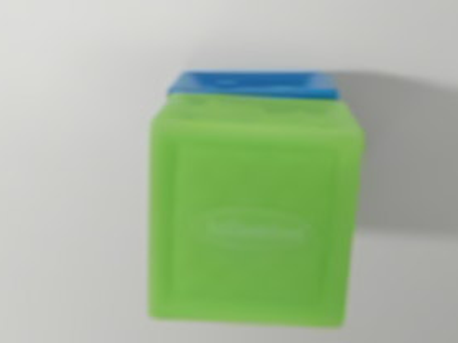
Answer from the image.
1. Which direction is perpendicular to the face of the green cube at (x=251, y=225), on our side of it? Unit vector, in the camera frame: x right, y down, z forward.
[-0.05, 0.24, -0.97]
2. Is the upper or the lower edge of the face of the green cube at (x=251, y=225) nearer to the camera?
upper
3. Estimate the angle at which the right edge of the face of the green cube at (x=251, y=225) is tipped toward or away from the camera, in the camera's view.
1° toward
